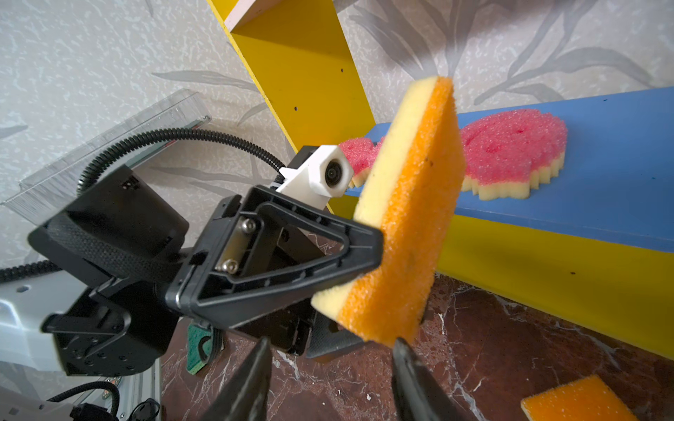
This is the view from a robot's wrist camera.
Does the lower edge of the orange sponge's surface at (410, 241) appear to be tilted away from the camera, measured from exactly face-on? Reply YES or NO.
YES
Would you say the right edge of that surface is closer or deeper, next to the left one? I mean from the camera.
deeper
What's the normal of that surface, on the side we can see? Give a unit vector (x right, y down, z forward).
(0.74, 0.14, -0.66)
